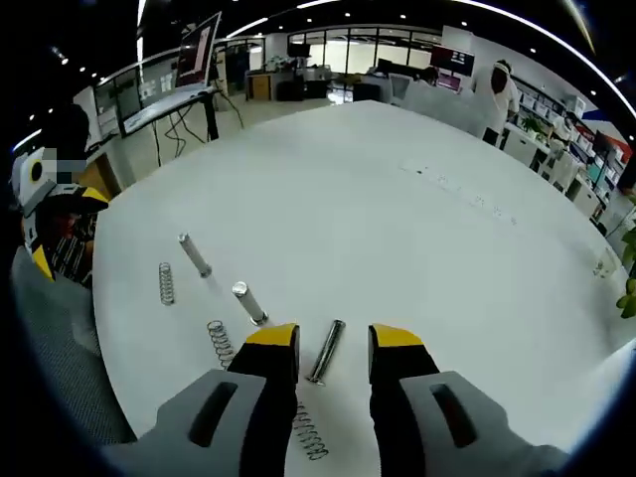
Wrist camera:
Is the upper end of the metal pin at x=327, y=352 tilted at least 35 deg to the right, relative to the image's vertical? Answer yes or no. no
